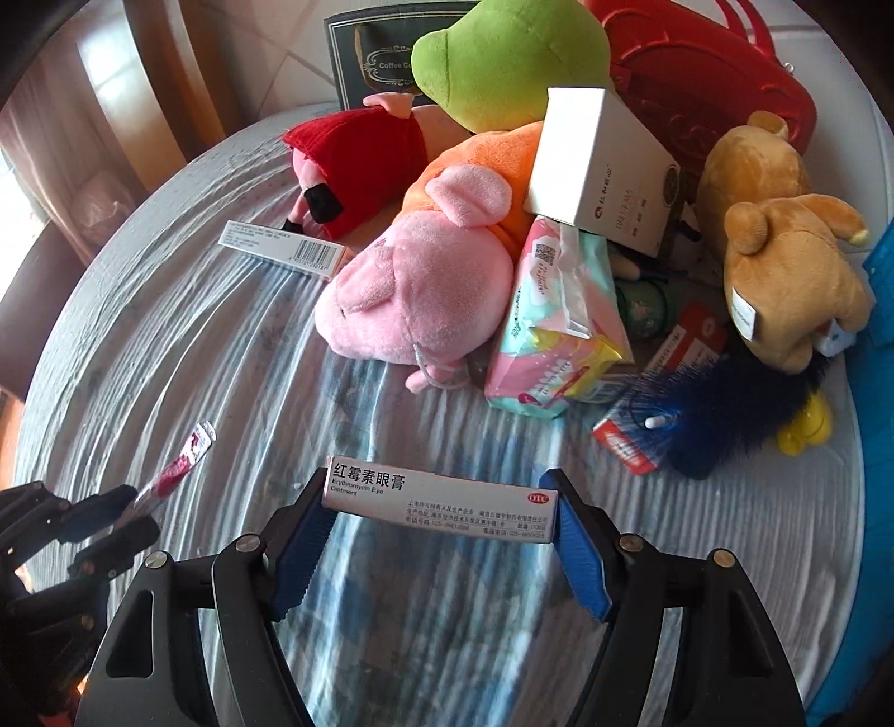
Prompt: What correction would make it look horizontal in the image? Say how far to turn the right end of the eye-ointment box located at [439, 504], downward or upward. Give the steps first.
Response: Ends: right [555, 519]; left [324, 479]
Result: Turn it up by 10 degrees.

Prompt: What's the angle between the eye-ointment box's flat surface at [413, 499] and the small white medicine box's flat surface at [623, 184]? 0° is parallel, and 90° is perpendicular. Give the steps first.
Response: Normal (right, down, forward): (-0.03, -0.36, -0.93)
Other normal: (0.53, 0.49, -0.69)
Result: 63 degrees.

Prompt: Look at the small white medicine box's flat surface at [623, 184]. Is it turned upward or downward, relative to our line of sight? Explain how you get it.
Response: Normal (right, down, forward): (0.53, 0.49, -0.69)
Result: Down.

